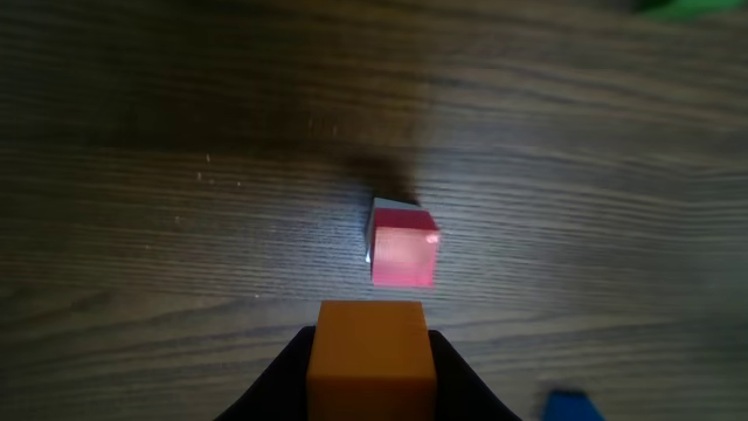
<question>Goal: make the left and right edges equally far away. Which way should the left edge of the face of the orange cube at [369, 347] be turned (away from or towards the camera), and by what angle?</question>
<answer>turn it away from the camera by 3°</answer>
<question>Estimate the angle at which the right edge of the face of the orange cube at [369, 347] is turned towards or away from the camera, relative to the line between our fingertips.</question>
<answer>away from the camera by 3°</answer>
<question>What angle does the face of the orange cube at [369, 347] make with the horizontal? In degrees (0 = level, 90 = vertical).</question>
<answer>81°</answer>
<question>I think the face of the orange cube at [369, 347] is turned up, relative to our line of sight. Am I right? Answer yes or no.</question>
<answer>yes</answer>
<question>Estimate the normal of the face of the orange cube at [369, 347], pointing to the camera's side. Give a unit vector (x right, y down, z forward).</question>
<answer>[0.04, -0.91, -0.42]</answer>
